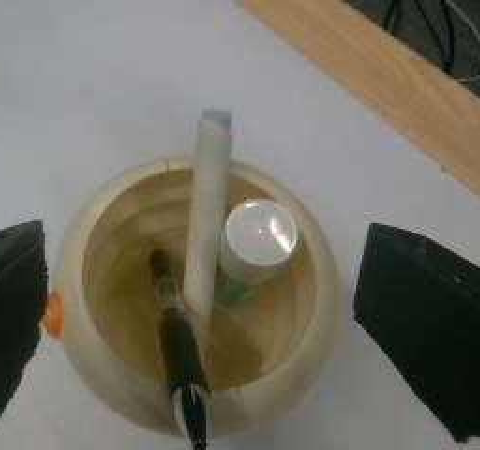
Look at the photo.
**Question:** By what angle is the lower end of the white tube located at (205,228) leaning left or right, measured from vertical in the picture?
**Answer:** 6° left

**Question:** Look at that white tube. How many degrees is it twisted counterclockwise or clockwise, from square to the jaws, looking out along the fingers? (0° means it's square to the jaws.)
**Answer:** 2° clockwise

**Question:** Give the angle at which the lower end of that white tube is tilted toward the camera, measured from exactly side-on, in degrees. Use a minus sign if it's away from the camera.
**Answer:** -27

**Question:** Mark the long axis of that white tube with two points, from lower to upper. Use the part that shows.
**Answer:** (193,346) and (218,109)

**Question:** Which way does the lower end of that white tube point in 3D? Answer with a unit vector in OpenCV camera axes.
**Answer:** [-0.13, 0.90, 0.41]

